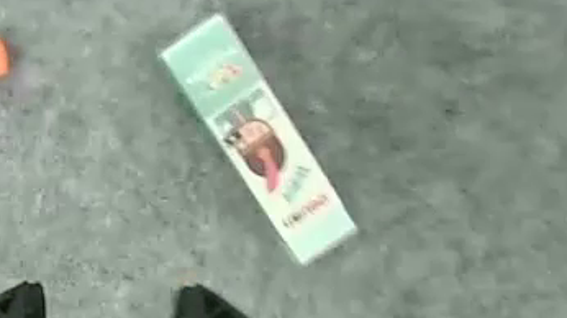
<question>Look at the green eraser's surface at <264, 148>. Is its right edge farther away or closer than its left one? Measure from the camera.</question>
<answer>Farther away</answer>
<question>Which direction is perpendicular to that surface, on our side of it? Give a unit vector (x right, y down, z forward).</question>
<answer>x=0.25, y=0.14, z=-0.96</answer>
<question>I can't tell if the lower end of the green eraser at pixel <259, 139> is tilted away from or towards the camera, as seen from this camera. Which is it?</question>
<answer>Away</answer>
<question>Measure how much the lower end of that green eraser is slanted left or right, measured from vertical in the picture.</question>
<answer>33° right</answer>
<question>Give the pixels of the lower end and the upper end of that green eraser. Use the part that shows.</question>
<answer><330, 249> and <189, 31></answer>
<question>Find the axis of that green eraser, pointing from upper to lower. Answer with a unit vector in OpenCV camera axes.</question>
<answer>x=0.52, y=0.82, z=0.26</answer>
